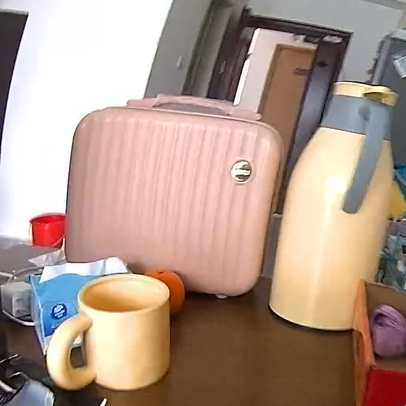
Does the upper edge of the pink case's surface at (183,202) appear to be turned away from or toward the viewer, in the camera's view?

Toward

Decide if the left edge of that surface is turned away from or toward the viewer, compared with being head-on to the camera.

Away

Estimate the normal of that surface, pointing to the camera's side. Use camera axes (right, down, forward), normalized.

x=-0.16, y=0.16, z=-0.97

